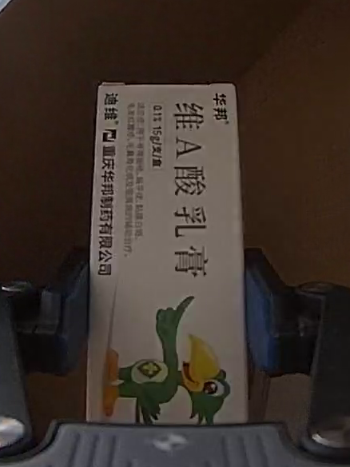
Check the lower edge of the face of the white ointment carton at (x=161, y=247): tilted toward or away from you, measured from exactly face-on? Toward me.
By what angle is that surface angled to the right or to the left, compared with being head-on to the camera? 3 degrees to the left.
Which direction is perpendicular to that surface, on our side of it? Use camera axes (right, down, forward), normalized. x=-0.03, y=-0.31, z=-0.95
